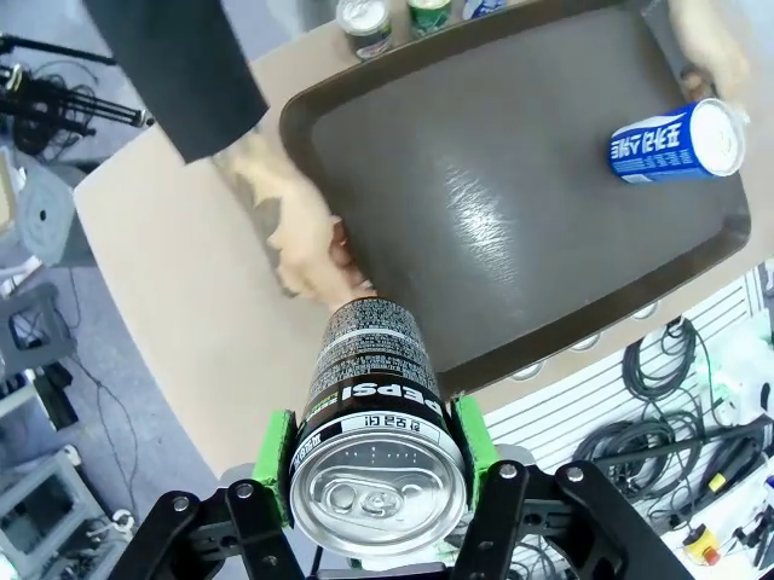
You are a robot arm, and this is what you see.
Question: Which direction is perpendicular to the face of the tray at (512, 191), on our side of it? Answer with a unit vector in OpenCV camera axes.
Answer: (-0.05, 0.29, -0.96)

